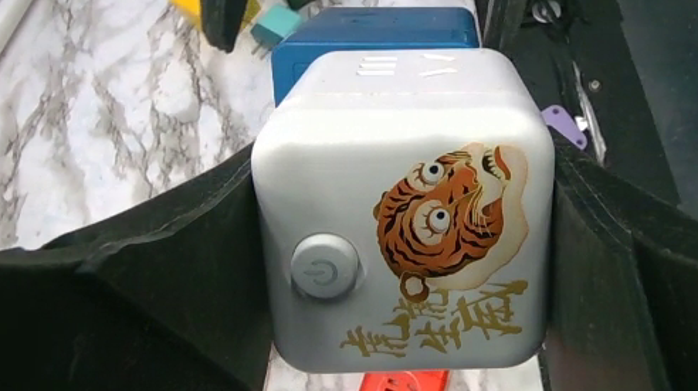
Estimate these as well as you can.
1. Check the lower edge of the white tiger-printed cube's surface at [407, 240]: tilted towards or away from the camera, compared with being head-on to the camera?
Away
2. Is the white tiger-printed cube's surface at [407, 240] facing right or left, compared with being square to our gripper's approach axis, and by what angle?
1 degree right
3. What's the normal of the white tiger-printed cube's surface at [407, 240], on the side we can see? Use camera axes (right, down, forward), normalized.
[-0.13, 0.46, -0.88]
